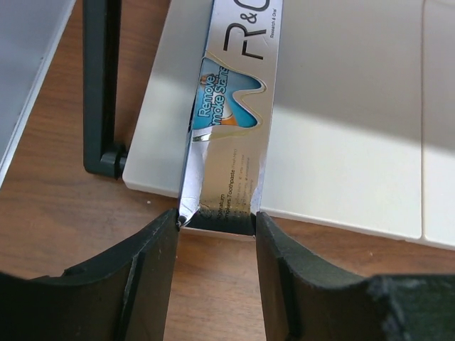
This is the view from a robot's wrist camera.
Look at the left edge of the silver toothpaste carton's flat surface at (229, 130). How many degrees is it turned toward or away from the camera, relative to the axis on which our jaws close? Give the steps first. Normal (right, down, forward): (0.12, -0.24, -0.96)
Line between the fingertips: (1.00, 0.00, 0.00)
Result: toward by 7°
